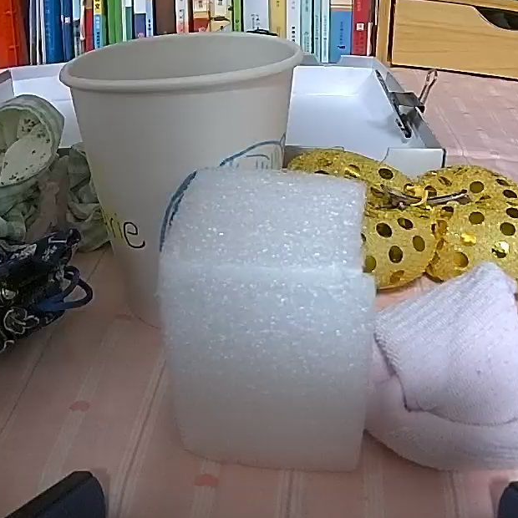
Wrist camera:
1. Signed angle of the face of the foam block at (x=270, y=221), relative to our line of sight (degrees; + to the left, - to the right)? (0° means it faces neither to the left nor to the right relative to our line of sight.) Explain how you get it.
Normal (right, down, forward): x=-0.02, y=-0.78, z=-0.62
Result: 1
